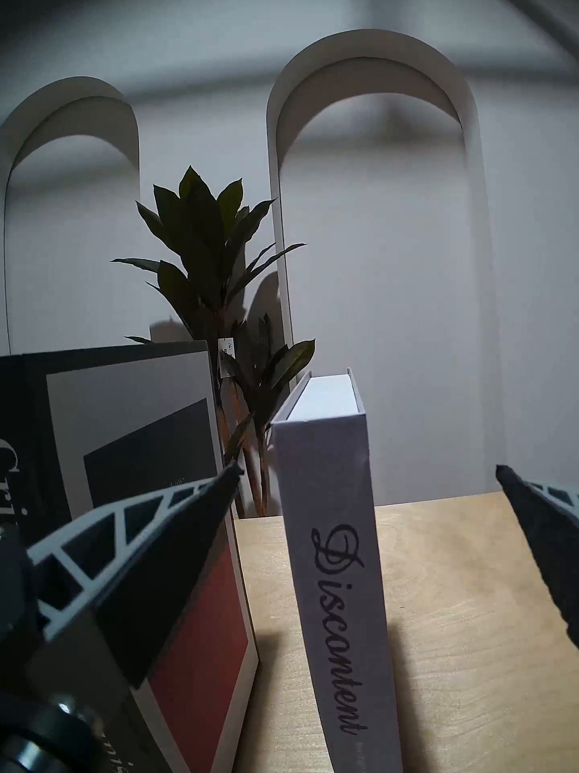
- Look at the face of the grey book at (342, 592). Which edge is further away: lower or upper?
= the lower edge
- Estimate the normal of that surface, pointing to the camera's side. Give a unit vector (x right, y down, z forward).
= (-0.16, 0.13, -0.98)
